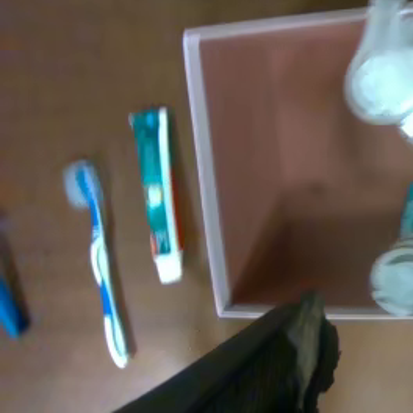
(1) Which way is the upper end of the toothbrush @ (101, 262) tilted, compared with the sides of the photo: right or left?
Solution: Left
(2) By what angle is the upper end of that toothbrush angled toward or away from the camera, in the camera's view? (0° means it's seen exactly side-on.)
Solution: Toward the camera by 12°
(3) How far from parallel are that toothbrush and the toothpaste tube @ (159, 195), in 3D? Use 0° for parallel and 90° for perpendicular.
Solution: 7°
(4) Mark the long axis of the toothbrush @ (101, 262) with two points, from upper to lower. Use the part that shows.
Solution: (82, 160) and (120, 368)
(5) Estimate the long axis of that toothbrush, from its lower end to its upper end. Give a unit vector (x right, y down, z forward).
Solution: [-0.17, -0.97, -0.15]
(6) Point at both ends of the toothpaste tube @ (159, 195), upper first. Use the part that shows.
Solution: (148, 109) and (171, 282)
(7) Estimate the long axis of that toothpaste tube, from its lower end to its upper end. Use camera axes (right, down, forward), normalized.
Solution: [-0.15, -0.99, -0.04]
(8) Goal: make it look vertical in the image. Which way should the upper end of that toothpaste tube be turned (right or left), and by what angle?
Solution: Turn it right by 7°
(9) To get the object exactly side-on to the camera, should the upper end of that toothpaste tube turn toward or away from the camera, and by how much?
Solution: 0°
